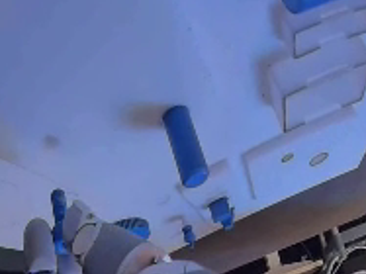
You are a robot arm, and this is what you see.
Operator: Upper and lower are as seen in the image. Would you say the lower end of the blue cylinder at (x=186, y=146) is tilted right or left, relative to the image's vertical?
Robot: Right.
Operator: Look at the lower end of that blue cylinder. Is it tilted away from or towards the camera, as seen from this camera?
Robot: Towards the camera.
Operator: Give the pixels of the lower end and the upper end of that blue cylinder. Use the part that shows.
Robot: (x=197, y=186) and (x=173, y=107)
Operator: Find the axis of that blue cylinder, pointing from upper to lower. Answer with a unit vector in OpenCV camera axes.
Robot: [0.30, 0.77, -0.56]
